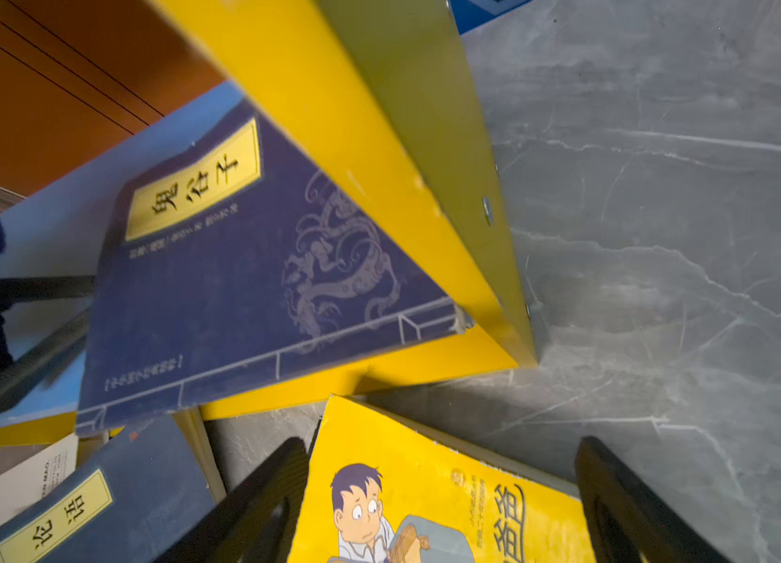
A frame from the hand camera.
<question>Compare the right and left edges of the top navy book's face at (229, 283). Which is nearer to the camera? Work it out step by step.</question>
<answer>Normal (right, down, forward): (-0.48, -0.25, -0.84)
Result: the right edge</answer>
